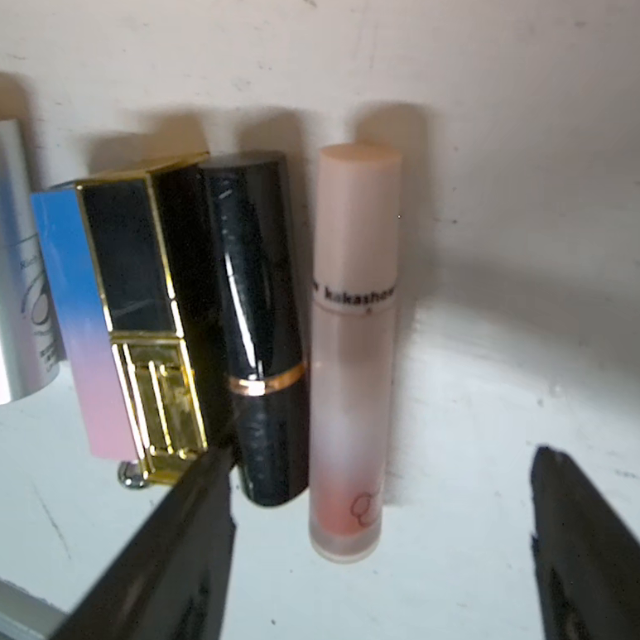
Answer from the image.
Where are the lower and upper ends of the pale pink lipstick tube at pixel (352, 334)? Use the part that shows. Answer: (343, 561) and (360, 144)
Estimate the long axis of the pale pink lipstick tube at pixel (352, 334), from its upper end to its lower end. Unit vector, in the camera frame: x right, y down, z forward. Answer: x=-0.02, y=0.87, z=0.49
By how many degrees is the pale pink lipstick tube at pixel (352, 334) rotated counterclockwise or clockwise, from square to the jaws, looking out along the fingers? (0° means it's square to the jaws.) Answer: 3° clockwise.
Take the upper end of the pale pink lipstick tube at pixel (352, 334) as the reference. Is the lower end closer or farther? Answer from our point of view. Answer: Farther.
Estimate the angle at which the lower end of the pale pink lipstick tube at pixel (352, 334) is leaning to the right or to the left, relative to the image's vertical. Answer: 2° to the left.
